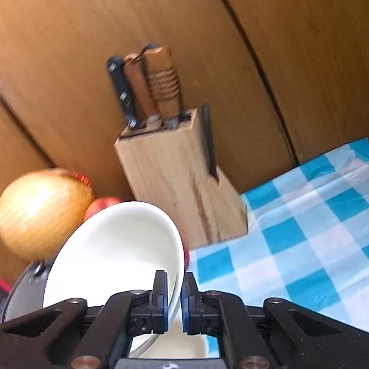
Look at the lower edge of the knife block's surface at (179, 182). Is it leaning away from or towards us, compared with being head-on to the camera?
Away from us

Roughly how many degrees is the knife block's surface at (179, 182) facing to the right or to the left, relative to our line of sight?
To the left by 9°

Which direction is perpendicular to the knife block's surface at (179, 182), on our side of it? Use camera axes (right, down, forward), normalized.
[-0.12, 0.54, -0.83]

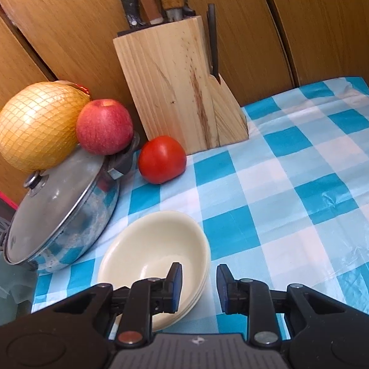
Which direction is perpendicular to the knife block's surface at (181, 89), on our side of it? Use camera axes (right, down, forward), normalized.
[-0.13, 0.71, -0.70]

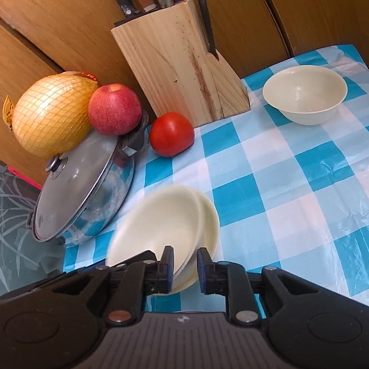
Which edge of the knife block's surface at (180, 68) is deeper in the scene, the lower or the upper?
The lower edge

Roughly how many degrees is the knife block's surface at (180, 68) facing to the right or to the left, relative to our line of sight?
To the left by 8°

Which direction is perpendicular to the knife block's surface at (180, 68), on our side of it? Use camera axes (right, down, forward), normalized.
[-0.11, 0.82, -0.57]

